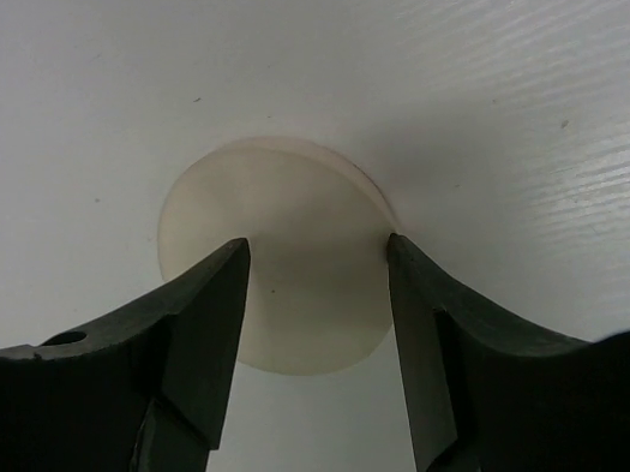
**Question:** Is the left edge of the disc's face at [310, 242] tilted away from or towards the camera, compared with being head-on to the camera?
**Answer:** away from the camera

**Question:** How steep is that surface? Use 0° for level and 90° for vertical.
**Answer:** 4 deg

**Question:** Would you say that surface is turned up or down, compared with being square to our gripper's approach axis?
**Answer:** up

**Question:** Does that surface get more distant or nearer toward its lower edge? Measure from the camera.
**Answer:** more distant

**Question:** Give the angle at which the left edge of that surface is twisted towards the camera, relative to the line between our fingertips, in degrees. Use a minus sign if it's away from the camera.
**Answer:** -14

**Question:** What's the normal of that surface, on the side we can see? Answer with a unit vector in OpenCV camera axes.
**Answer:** x=-0.28, y=0.37, z=-0.89

